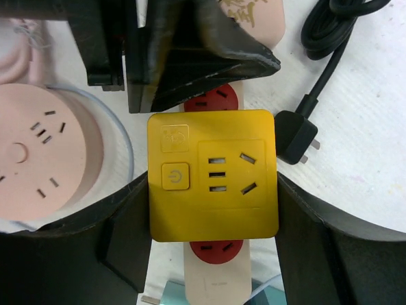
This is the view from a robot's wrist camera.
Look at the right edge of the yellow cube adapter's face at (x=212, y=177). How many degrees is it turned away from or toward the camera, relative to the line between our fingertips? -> 2° away
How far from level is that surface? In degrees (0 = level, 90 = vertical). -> 3°
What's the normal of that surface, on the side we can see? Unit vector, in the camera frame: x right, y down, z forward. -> x=-0.02, y=0.03, z=-1.00
